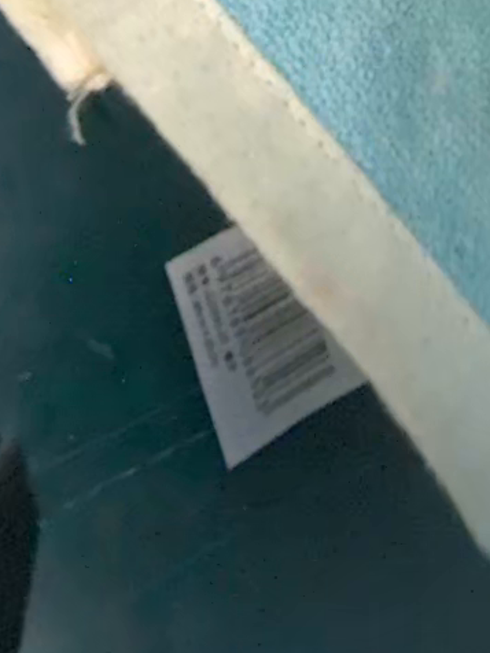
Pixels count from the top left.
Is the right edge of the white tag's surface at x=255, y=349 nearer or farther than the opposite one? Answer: farther
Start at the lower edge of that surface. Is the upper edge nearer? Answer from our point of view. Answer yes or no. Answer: yes
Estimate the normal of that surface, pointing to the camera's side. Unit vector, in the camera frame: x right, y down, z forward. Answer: (0.17, 0.25, -0.95)
